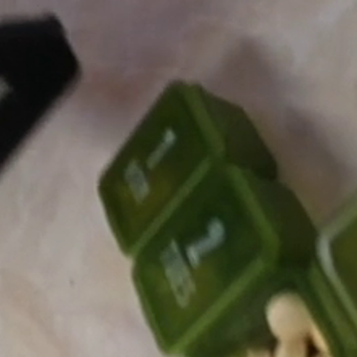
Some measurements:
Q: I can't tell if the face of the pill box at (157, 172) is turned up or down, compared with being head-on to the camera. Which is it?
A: Up
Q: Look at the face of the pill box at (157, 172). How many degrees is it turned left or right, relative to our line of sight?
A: Left by 51°
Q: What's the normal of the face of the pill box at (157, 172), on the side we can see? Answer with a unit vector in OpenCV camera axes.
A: (-0.74, -0.20, -0.64)
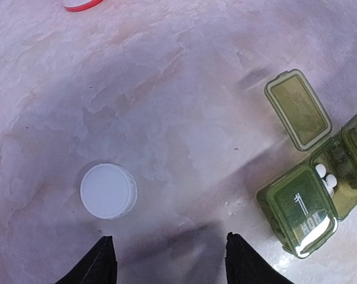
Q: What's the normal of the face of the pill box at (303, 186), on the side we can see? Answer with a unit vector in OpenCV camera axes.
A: (-0.03, -0.28, -0.96)
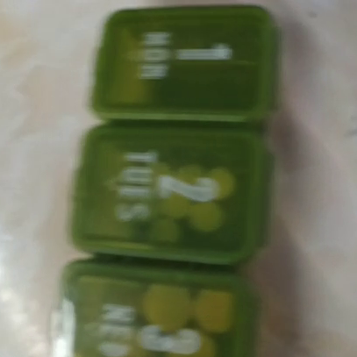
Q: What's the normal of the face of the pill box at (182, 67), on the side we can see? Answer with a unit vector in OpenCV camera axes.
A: (-0.17, -0.23, -0.96)
